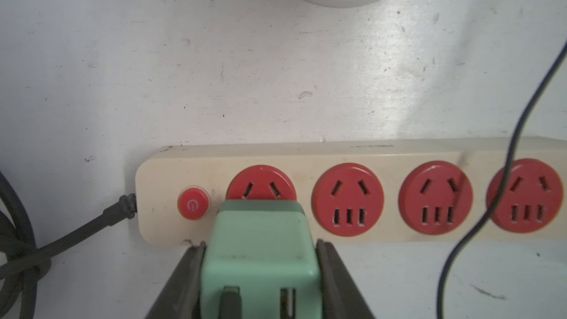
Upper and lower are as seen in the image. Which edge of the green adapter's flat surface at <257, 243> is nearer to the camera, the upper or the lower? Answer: Lower
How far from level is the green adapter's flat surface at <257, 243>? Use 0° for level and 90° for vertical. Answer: 89 degrees
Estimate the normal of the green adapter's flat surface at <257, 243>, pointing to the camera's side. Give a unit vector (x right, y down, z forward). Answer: (0.03, -0.94, -0.33)
